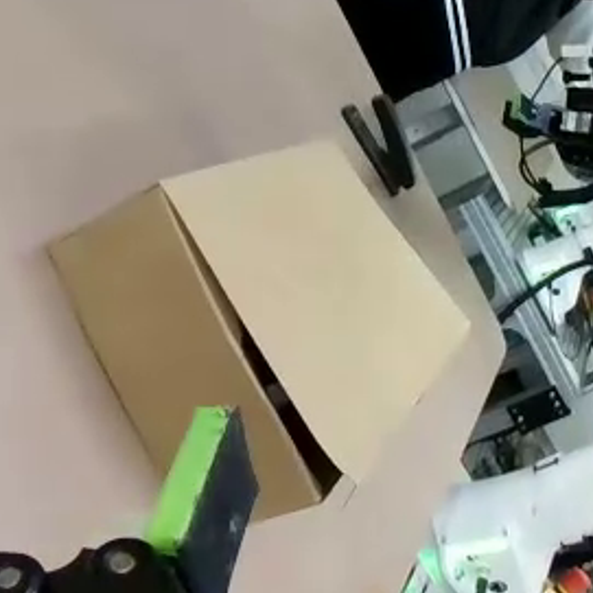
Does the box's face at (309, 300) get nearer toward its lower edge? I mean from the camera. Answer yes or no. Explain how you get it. Normal (right, down, forward): (0.78, -0.40, -0.48)
Result: Yes
